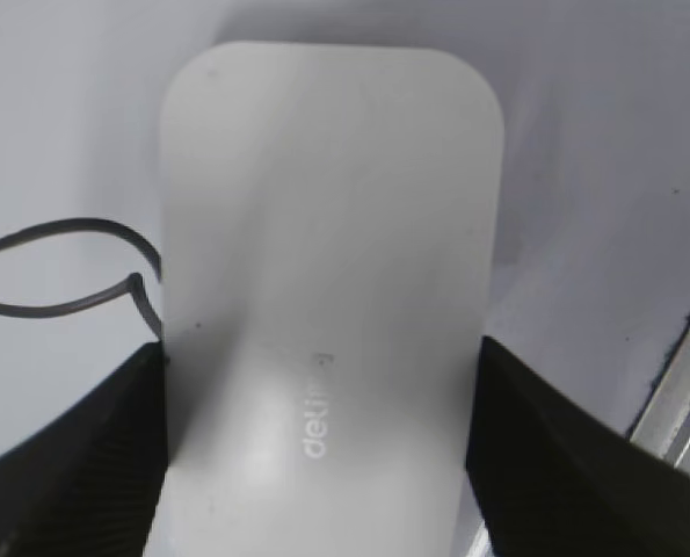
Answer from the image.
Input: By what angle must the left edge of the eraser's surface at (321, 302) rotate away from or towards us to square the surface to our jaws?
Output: turn it 3 degrees towards us
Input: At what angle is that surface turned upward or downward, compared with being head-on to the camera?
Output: 17 degrees downward
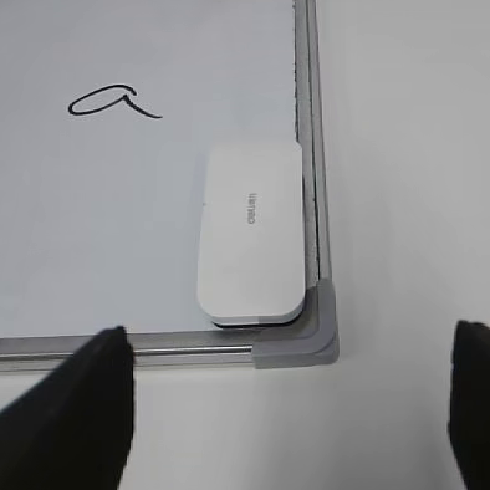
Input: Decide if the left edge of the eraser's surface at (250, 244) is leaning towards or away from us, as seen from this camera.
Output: away from us
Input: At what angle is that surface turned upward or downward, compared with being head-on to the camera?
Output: 33 degrees upward
